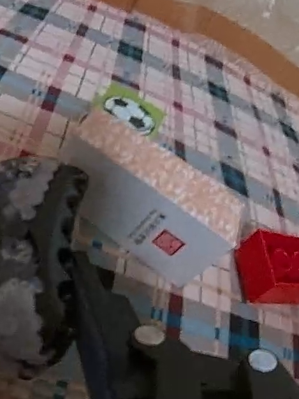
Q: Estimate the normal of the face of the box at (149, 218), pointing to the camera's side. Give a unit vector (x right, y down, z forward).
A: (-0.32, 0.61, -0.72)
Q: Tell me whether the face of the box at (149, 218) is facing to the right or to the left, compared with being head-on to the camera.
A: Left
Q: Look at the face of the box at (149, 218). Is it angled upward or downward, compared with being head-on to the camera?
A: Down
